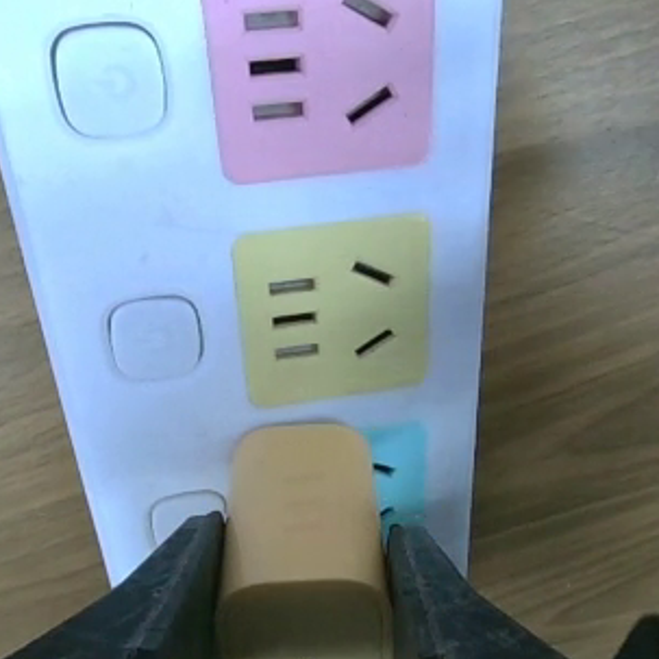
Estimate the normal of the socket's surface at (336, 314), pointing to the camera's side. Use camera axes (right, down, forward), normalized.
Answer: (0.15, 0.47, -0.87)
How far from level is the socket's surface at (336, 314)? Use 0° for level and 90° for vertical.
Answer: 4°
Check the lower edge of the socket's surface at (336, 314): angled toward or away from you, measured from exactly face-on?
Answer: away
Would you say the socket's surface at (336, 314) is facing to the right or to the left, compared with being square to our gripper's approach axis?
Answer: right
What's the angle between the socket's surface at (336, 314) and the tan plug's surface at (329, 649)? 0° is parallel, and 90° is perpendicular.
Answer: 11°
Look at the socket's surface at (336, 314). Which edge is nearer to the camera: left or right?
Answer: left
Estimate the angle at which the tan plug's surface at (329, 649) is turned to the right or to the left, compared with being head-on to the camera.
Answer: right by 4°
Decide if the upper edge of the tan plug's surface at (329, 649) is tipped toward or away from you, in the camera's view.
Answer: toward
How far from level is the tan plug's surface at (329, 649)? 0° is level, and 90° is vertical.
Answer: 12°
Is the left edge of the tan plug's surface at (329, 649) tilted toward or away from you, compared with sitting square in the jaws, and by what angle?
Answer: toward by 4°
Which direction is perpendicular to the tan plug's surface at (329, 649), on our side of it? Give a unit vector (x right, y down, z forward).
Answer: (0.05, 0.33, -0.94)
